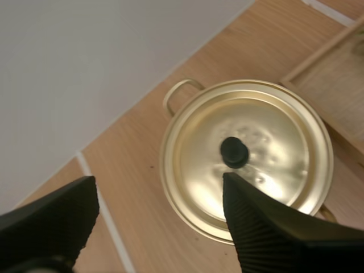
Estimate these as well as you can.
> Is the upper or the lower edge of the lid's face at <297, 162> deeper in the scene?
upper
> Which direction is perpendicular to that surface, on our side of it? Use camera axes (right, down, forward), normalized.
[-0.37, -0.29, -0.88]
